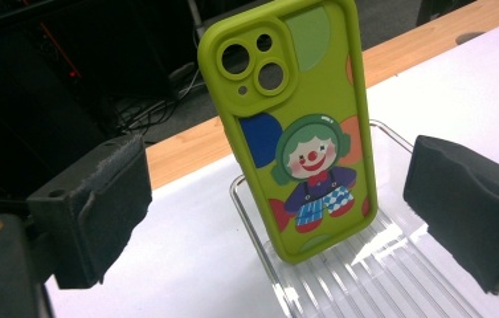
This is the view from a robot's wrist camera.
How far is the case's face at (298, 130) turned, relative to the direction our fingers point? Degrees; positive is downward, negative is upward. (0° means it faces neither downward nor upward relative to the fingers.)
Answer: 9
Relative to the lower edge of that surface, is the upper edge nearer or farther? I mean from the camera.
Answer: nearer
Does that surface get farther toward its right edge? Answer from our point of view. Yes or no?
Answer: yes
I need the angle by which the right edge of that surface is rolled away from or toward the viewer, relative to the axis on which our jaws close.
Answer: away by 18 degrees
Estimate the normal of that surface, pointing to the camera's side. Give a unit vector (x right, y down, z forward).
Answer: (0.28, 0.42, -0.86)
